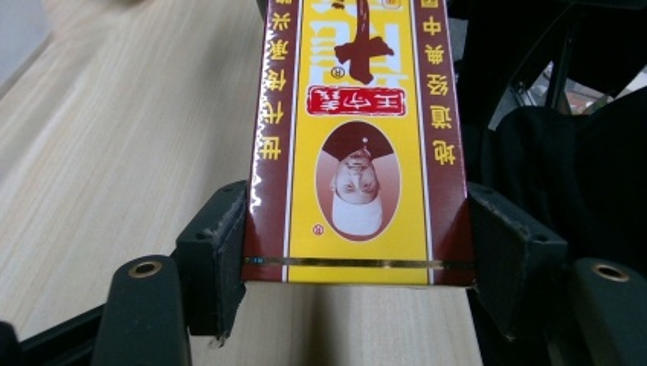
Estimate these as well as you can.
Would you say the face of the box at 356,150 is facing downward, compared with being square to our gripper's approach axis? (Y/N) N
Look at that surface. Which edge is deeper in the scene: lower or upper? upper
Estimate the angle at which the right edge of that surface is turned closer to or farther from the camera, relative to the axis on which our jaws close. closer by 1 deg
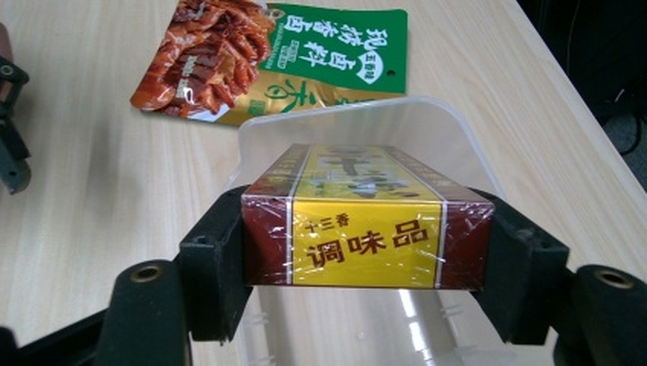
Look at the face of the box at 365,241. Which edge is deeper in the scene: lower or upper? lower
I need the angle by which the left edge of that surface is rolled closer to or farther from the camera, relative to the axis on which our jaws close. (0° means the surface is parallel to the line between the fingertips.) 0 deg
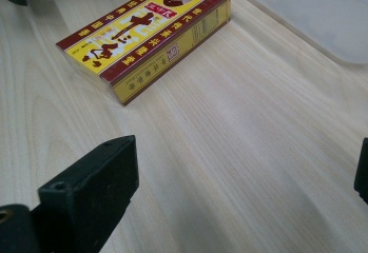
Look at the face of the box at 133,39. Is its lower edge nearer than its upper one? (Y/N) Y
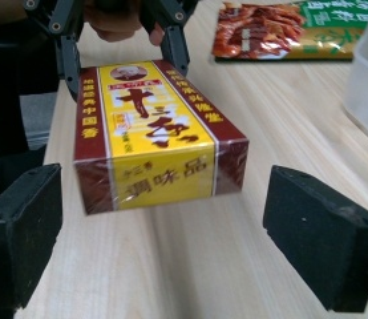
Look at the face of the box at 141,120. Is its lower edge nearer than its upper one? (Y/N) Y
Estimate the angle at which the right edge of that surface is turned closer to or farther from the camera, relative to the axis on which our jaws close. closer by 4 deg
